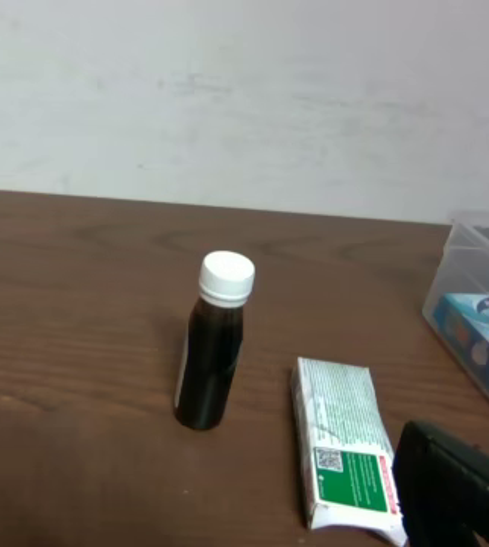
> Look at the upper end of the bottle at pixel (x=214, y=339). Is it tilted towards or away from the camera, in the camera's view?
Towards the camera.
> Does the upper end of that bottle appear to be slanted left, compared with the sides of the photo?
No.
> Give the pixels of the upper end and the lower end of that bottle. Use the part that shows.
(x=234, y=252) and (x=193, y=428)
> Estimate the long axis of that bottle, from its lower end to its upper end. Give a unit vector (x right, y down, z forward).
[0.22, -0.90, -0.39]
